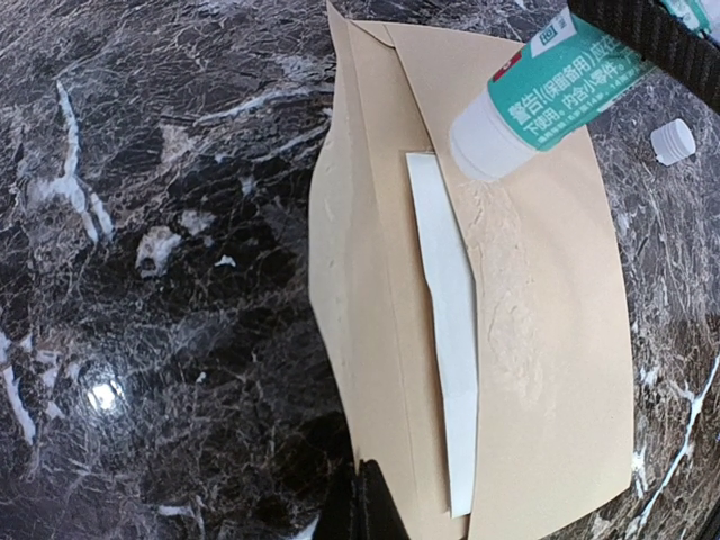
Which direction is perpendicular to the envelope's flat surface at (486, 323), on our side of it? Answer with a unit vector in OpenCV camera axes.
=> (0.27, -0.16, -0.95)
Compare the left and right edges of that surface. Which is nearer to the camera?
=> The left edge
